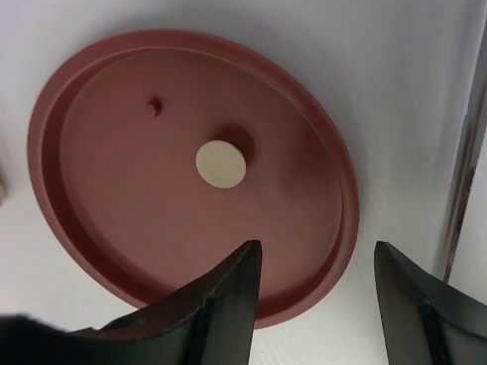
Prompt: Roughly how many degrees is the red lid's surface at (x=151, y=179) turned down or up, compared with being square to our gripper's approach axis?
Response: Up by 21 degrees.

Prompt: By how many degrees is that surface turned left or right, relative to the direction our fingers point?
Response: Left by 6 degrees.

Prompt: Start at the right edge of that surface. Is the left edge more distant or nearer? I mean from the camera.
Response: More distant.

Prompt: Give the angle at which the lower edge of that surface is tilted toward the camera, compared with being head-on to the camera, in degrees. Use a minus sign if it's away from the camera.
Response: -30

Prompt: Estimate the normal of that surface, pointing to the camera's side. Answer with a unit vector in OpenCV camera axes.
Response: x=-0.26, y=0.45, z=-0.85

